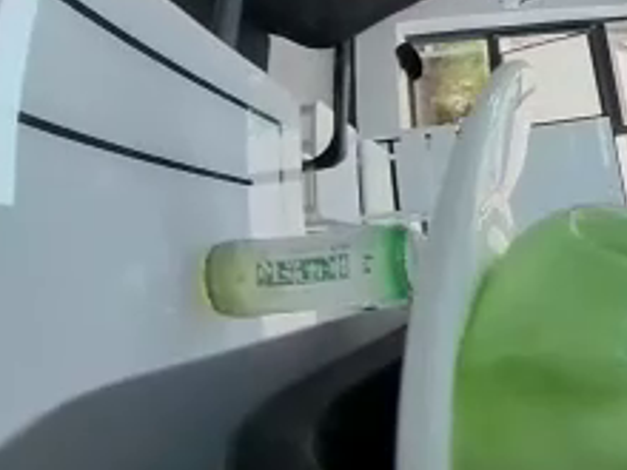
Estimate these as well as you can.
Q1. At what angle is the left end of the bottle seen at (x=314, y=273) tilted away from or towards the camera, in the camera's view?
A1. 24° away from the camera.

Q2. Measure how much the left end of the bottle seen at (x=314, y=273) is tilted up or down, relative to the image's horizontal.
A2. 5° down.

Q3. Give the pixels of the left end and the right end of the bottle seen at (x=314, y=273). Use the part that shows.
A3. (x=204, y=280) and (x=418, y=262)

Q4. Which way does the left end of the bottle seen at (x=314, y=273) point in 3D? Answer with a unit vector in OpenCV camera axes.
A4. [-0.92, 0.09, 0.38]

